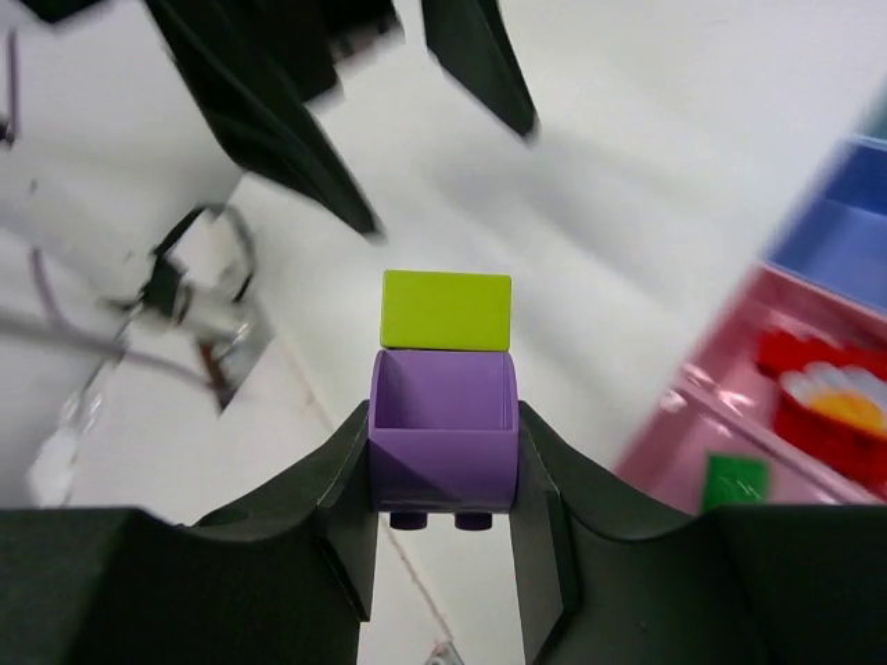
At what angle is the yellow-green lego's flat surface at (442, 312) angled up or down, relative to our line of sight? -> up by 13 degrees
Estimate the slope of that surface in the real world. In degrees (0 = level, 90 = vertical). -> 41 degrees
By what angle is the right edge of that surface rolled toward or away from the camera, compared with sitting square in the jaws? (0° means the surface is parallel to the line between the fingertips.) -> away from the camera by 2 degrees
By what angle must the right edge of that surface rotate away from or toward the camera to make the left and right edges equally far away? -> turn it toward the camera by 2 degrees
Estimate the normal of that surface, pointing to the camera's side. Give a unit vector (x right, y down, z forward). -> (0.03, -0.20, -0.98)
